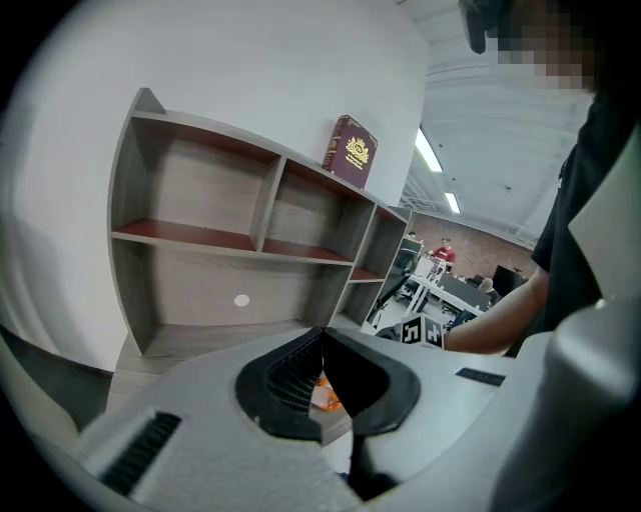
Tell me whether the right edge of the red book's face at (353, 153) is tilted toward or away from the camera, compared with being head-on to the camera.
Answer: Away.
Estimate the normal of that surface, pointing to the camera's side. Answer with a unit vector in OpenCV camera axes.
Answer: (0.52, 0.36, -0.77)
